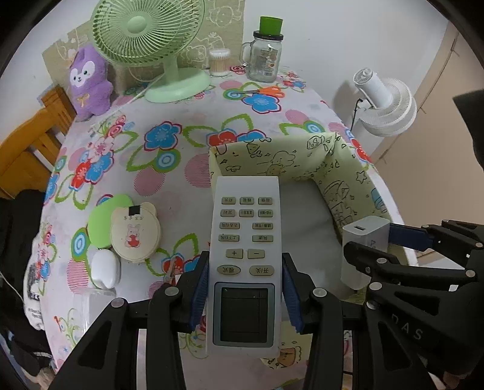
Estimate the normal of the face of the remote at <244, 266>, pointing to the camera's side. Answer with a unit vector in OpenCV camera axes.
[-0.06, -0.48, -0.87]
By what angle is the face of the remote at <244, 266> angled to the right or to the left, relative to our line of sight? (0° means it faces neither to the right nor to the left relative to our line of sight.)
3 degrees left
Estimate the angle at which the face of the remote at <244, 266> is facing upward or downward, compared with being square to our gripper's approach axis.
40 degrees up
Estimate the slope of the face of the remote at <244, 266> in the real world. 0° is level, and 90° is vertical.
6 degrees
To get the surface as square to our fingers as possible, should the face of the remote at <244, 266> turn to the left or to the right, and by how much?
turn it 5 degrees right
